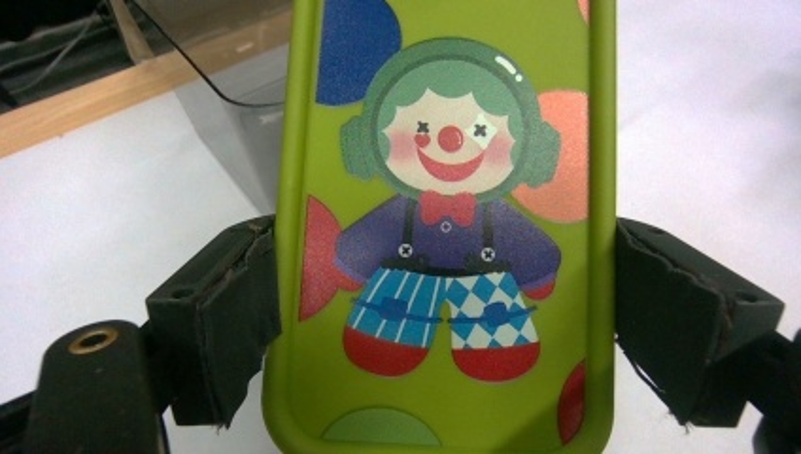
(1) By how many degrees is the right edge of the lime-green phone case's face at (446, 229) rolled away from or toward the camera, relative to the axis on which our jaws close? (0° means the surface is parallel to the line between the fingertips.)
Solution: Toward the camera by 3°
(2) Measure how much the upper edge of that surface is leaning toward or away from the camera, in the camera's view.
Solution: Away from the camera by 3°
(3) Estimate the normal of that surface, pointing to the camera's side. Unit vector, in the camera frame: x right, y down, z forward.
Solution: [-0.06, -0.06, -1.00]
